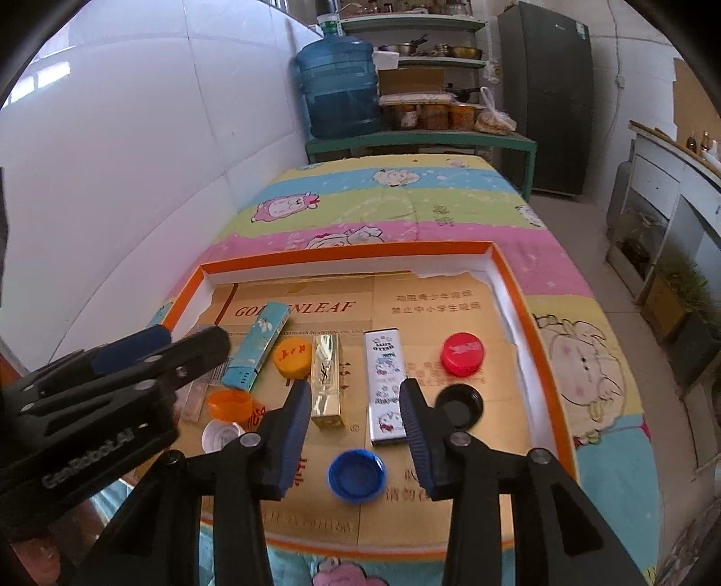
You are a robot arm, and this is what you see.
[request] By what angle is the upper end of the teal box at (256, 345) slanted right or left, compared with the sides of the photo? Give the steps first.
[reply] Ends: upper (280, 300); lower (233, 390)
Result: right by 28 degrees
